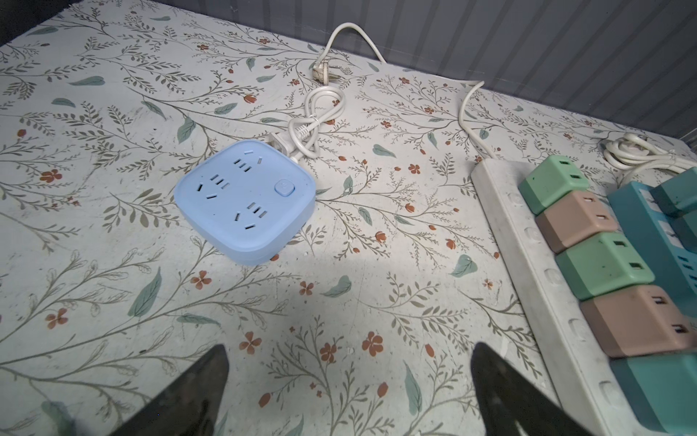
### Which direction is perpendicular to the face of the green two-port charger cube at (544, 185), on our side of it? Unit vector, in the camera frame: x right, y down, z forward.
x=-0.98, y=-0.02, z=-0.22

